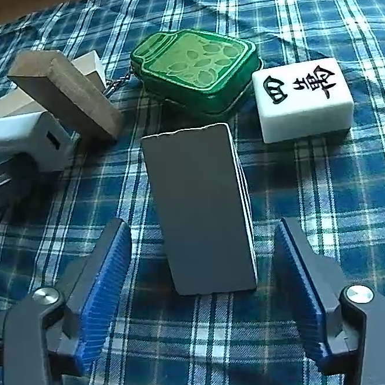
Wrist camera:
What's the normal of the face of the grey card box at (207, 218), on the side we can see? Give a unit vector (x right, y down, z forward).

[-0.17, 0.27, -0.95]

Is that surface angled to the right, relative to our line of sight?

No.

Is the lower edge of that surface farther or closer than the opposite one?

Farther.

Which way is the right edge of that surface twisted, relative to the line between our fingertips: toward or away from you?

Toward.

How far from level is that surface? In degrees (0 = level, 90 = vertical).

44 deg.

